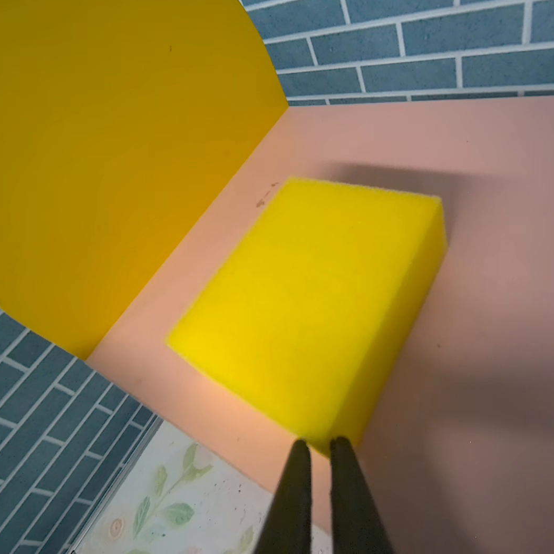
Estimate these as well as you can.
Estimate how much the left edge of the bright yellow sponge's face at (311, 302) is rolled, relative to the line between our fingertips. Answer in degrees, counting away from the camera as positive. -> 18
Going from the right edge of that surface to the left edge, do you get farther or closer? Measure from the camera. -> farther
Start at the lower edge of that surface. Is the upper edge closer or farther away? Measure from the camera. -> farther away
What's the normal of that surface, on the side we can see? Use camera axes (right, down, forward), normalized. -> [-0.39, -0.56, -0.73]
